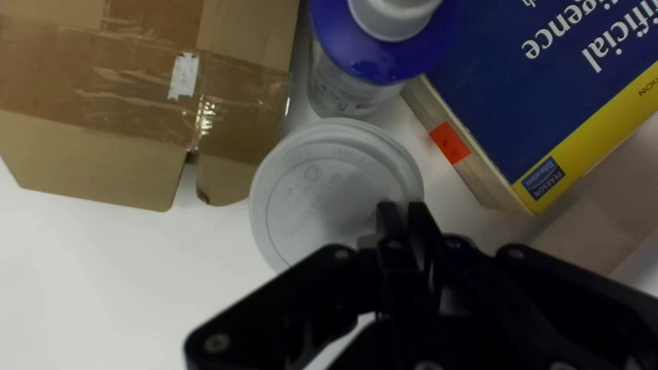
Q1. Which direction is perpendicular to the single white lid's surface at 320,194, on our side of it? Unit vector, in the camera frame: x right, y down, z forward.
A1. [-0.10, 0.18, -0.98]

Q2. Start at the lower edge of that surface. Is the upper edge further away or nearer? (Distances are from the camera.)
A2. Nearer

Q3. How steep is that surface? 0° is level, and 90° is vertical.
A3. 13 degrees

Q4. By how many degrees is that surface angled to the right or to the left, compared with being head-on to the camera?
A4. 7 degrees left

